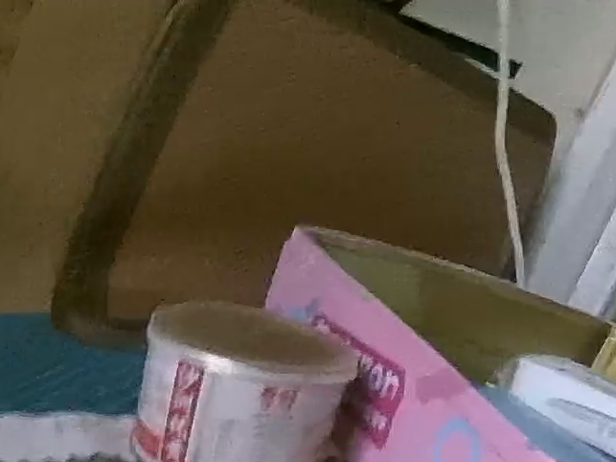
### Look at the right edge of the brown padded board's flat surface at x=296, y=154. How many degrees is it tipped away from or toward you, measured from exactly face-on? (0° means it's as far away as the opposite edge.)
22 deg away

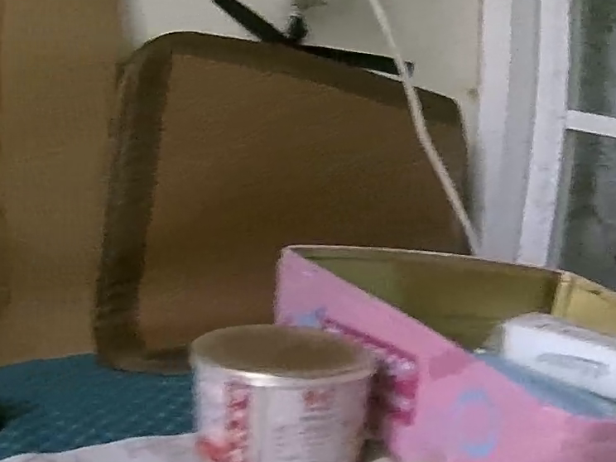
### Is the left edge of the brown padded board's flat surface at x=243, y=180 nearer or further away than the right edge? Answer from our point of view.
nearer

